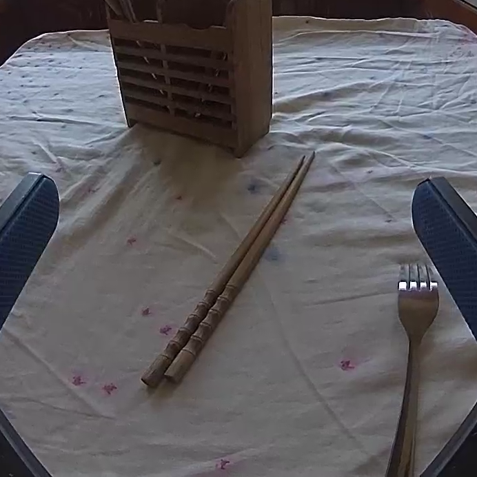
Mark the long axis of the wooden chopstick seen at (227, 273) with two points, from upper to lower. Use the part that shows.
(303, 156) and (144, 383)

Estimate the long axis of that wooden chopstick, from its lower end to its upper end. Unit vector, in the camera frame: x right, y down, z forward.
x=0.42, y=-0.62, z=0.66

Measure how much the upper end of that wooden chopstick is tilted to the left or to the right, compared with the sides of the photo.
Right by 35 degrees

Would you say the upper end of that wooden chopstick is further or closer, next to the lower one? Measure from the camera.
Further

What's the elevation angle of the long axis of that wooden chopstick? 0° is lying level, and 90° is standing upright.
2 degrees

